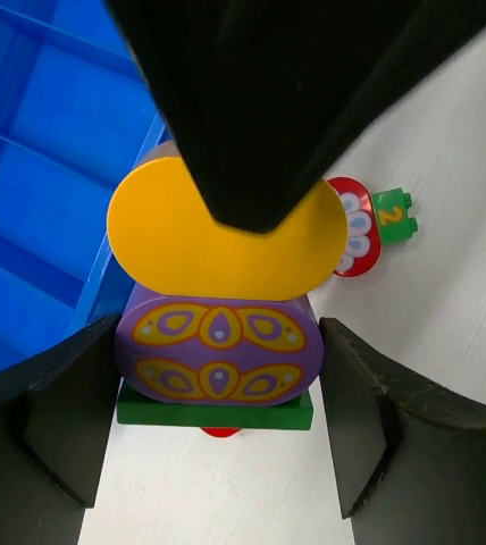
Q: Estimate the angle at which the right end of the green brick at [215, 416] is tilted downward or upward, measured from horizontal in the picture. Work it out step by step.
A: Ends: right [313, 418]; left [116, 413]
Result: 2° down
